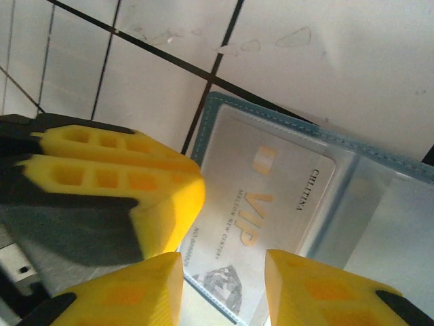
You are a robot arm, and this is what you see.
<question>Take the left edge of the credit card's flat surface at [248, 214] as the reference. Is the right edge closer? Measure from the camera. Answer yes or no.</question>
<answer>yes</answer>
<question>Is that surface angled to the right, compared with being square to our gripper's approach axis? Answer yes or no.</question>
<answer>no</answer>
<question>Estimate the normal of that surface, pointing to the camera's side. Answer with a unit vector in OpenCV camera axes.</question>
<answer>(-0.60, 0.02, -0.80)</answer>
